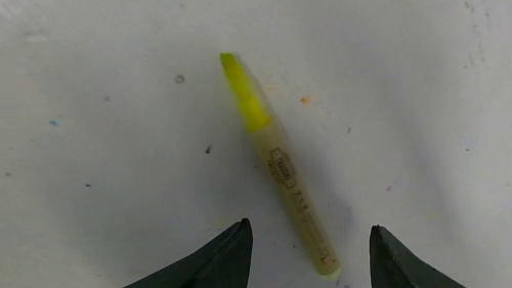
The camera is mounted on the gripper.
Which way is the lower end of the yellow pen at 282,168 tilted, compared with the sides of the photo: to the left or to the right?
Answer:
to the right
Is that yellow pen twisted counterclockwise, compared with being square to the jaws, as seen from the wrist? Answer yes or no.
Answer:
yes
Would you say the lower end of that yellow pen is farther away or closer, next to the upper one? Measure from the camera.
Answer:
farther away
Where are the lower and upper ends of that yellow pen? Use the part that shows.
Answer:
333,280 and 228,50
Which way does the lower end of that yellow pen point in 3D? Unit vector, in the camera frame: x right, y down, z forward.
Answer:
[0.39, 0.83, 0.39]
